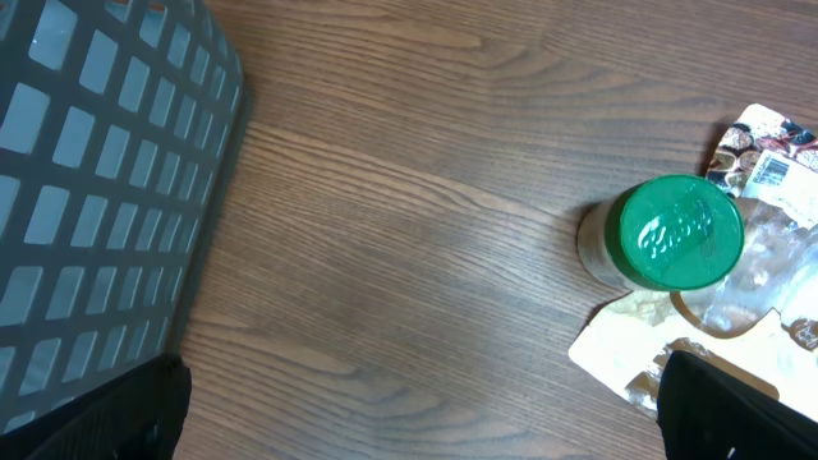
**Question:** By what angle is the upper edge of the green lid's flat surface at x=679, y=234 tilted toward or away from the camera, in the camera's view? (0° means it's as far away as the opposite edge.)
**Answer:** 8° away from the camera

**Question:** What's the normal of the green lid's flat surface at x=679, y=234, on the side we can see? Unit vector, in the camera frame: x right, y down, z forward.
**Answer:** [-0.10, -0.13, -0.99]

